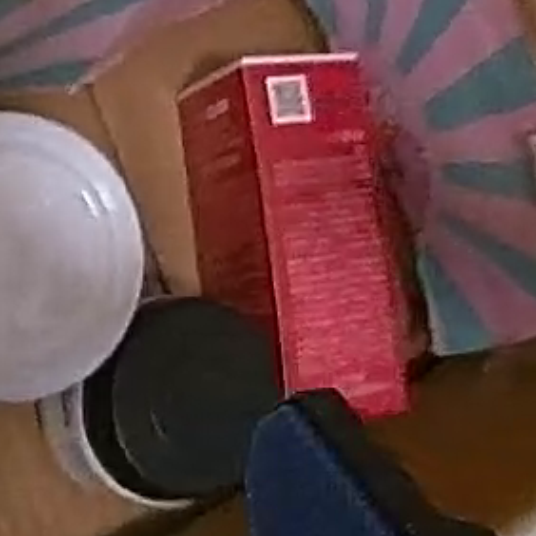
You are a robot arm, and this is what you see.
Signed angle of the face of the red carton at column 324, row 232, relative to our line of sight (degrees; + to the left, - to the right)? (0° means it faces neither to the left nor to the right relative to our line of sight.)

-36

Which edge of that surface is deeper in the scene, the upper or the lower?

the upper edge

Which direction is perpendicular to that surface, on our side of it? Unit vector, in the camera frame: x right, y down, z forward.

(0.55, -0.12, -0.83)

